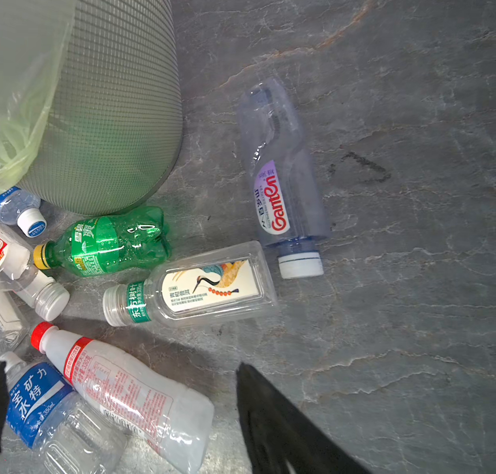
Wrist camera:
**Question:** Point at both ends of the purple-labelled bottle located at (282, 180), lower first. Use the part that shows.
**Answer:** (305, 277) and (258, 83)

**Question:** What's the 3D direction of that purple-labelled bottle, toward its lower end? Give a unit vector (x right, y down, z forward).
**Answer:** [0.18, 0.96, -0.20]

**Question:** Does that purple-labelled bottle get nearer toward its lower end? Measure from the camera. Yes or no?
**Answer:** yes

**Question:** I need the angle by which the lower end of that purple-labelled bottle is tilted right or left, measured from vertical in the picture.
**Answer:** right by 14°

